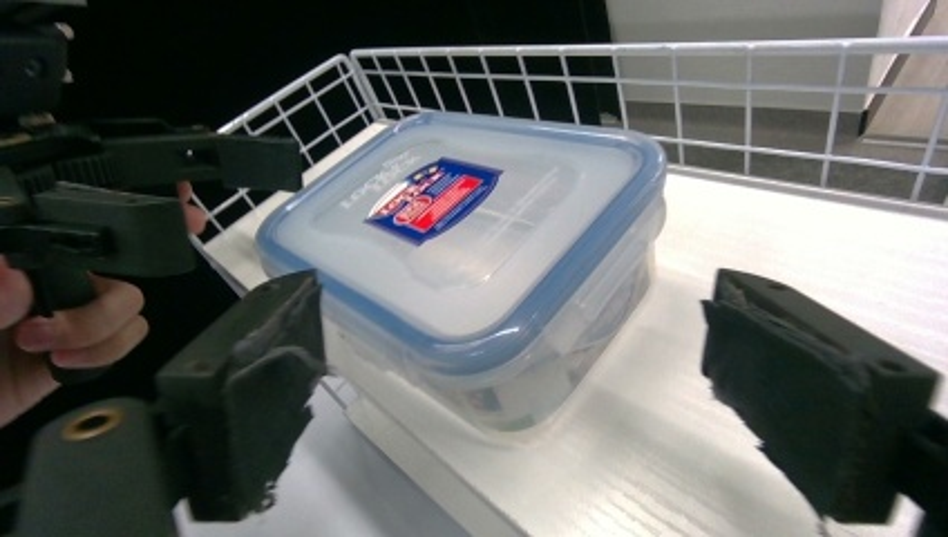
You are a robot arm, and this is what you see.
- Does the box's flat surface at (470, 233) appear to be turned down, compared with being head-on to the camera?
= No
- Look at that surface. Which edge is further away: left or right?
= Left
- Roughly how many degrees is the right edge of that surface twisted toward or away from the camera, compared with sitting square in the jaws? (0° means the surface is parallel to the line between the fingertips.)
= Toward by 17 degrees
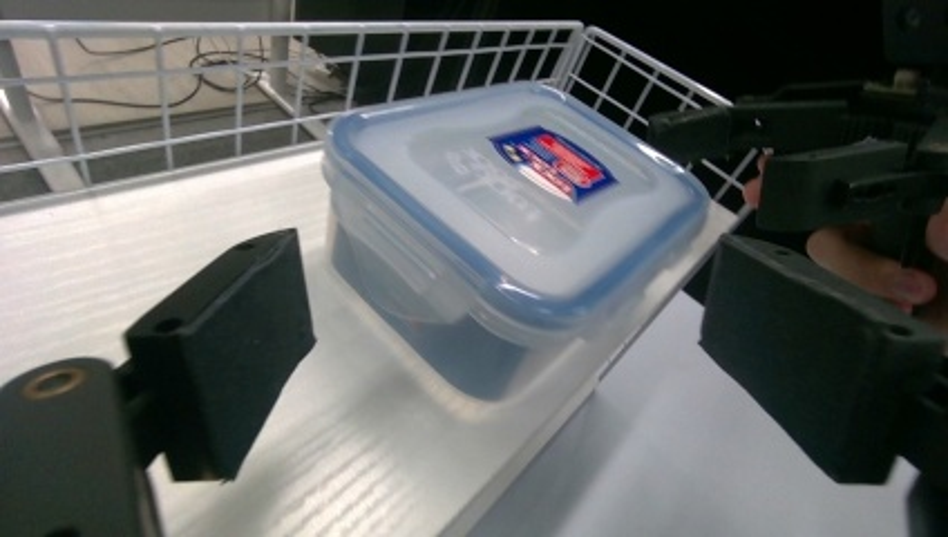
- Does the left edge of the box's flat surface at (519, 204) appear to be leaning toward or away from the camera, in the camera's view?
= Toward
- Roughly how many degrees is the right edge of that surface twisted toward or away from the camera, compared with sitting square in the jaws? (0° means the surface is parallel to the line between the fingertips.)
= Away by 15 degrees
